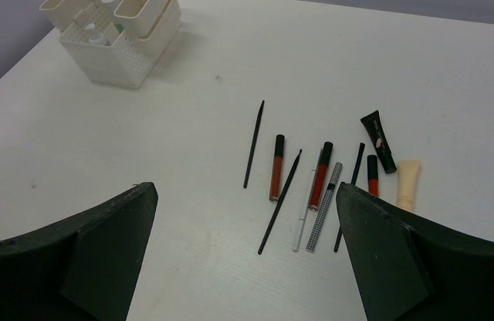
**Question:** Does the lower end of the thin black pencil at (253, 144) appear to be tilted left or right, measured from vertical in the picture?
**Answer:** left

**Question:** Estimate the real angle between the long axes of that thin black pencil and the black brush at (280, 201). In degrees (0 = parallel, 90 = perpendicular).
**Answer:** 14°

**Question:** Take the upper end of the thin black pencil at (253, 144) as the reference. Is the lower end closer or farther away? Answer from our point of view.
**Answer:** closer

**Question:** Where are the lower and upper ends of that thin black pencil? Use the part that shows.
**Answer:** (244, 188) and (262, 100)

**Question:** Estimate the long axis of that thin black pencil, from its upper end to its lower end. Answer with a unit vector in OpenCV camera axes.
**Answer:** (-0.18, 0.86, -0.47)

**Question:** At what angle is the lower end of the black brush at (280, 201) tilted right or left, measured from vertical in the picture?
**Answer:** 22° left

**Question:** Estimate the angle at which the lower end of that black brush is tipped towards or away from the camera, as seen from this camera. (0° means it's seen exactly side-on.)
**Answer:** 20° towards

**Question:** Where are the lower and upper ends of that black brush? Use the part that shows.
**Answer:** (258, 254) and (301, 149)

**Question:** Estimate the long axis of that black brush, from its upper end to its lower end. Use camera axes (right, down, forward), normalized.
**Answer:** (-0.41, 0.82, -0.40)

